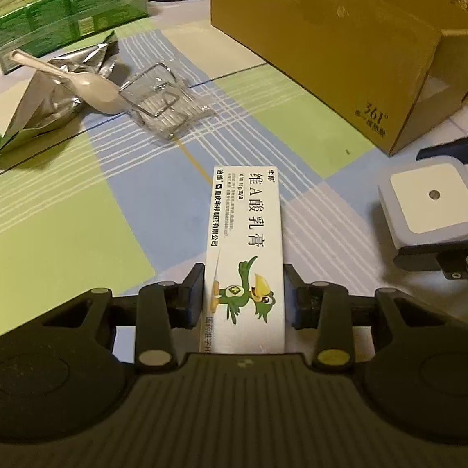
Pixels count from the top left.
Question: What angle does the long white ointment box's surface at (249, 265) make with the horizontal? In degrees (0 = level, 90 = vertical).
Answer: 3 degrees

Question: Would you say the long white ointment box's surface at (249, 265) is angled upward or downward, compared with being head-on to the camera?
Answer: up

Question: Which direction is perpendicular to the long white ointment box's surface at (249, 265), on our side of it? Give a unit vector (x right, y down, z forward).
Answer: x=-0.01, y=-0.47, z=-0.88

